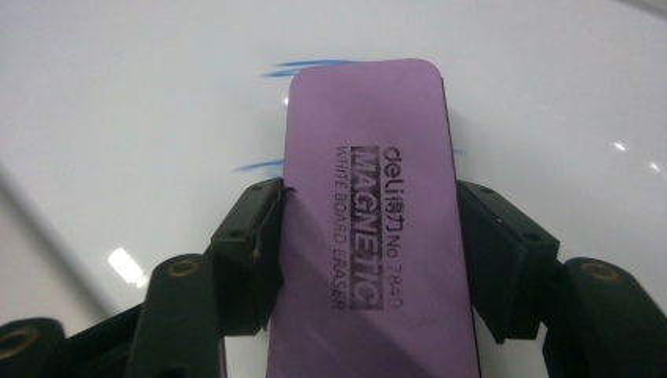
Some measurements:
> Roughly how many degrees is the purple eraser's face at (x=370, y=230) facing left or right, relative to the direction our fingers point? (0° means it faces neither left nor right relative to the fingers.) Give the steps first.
Normal (right, down, forward): x=-0.11, y=-0.31, z=-0.94
Fingers: x=-0.01, y=-0.31, z=0.95
Result: 8° left
